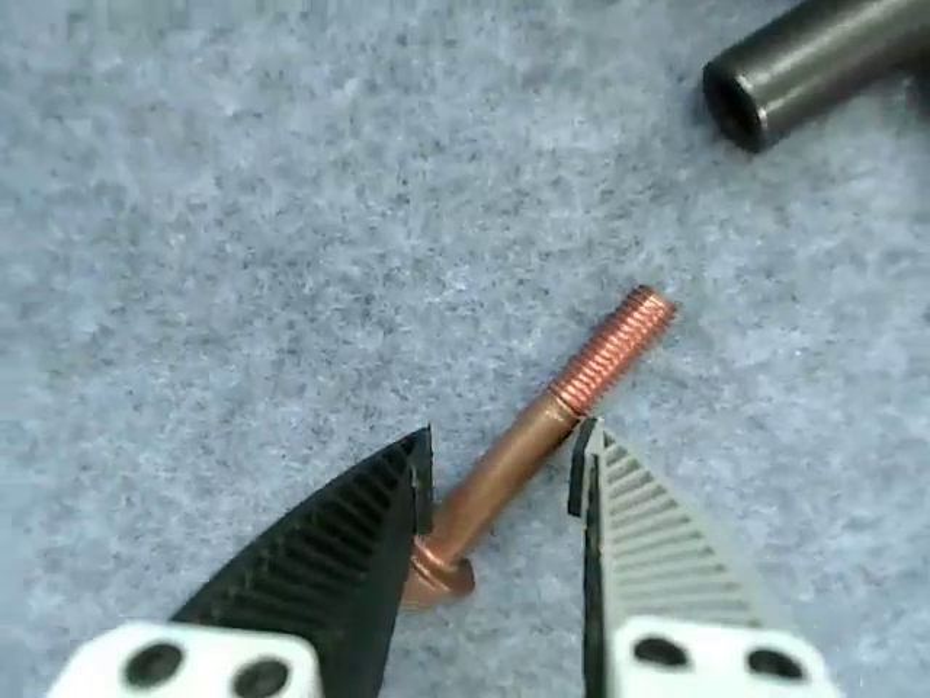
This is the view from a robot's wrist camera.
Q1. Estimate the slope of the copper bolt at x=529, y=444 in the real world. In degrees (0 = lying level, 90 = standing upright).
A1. 3 degrees

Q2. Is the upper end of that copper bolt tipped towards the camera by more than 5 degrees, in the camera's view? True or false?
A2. True

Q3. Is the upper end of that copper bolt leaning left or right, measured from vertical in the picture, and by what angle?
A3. 40 degrees right

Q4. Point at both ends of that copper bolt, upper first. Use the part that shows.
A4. x=656, y=292 and x=398, y=601

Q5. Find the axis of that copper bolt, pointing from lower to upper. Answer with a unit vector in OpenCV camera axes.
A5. [0.61, -0.77, -0.17]

